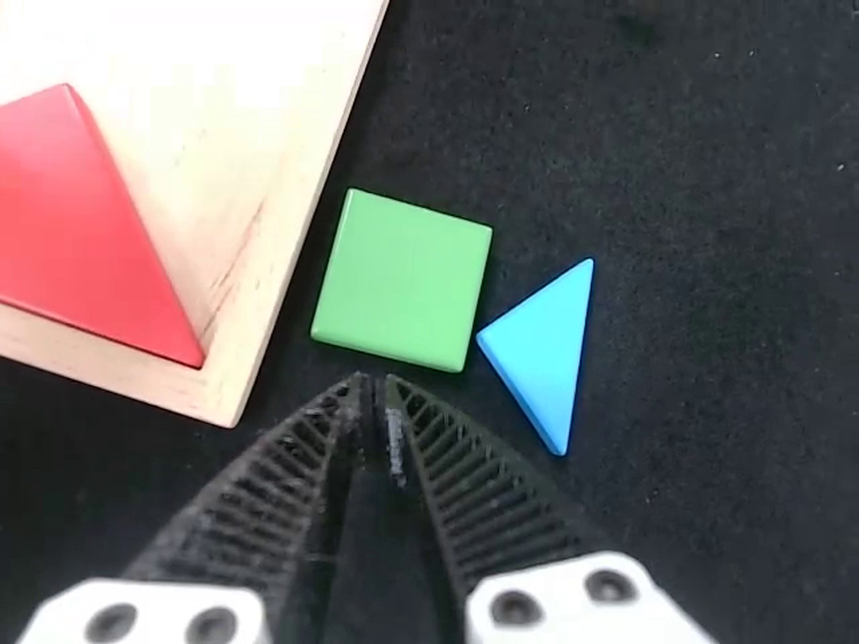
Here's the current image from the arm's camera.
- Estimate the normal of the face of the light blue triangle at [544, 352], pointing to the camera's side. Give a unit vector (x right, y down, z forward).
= x=0.14, y=-0.13, z=-0.98
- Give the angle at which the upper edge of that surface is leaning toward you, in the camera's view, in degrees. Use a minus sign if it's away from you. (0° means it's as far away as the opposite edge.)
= -5
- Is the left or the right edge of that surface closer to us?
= The left edge
